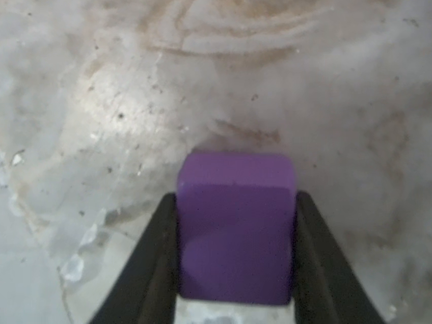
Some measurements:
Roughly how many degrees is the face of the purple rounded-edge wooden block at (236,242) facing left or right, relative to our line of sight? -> left by 4 deg
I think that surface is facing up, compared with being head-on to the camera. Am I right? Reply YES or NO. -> NO
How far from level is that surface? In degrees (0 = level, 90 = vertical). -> 3 deg
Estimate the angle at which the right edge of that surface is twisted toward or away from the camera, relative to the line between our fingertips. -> toward by 4 deg
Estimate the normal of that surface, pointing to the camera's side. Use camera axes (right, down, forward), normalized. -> x=-0.11, y=0.40, z=-0.91
